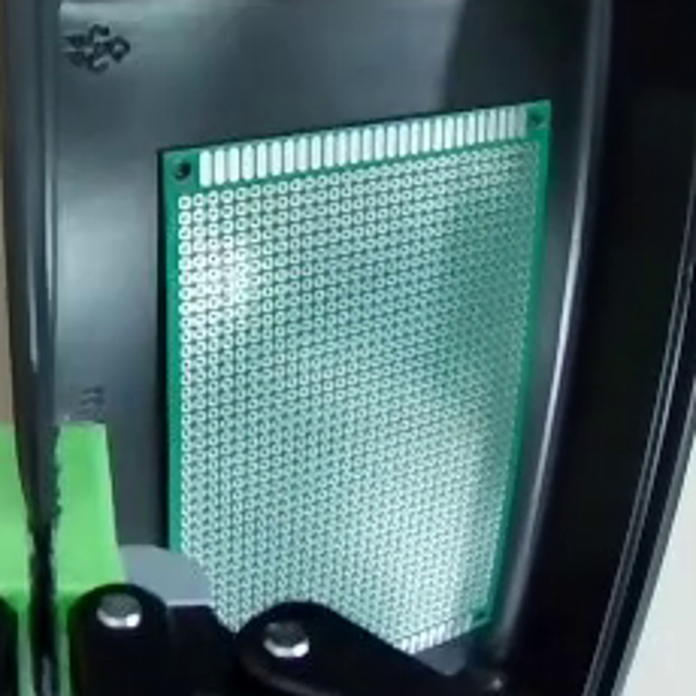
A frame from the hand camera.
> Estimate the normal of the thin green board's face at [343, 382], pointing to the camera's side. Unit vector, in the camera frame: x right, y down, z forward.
[0.49, 0.37, -0.79]
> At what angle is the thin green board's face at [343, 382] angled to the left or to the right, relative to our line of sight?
to the right by 32 degrees
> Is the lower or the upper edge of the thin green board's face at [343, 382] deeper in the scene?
the lower edge
